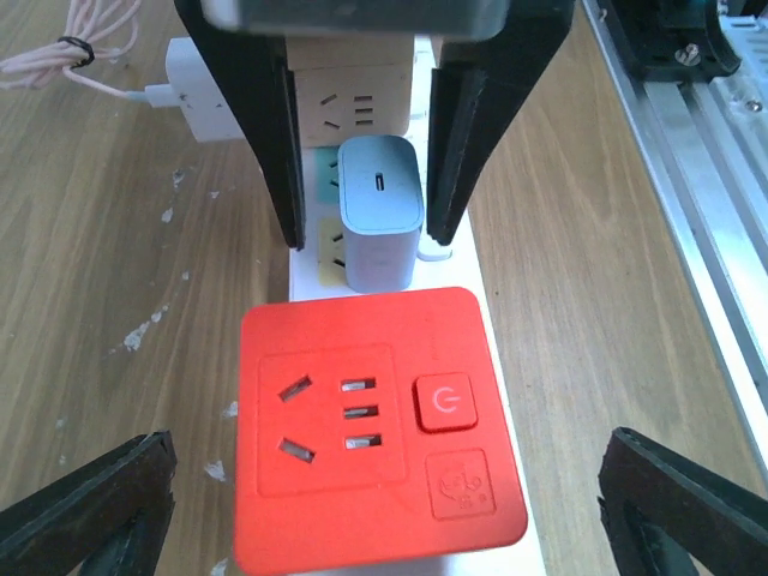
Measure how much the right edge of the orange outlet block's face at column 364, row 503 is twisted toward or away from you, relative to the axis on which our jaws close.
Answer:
away from me by 1°
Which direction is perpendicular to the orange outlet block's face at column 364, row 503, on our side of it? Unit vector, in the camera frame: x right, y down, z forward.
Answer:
[0.01, -0.50, -0.87]
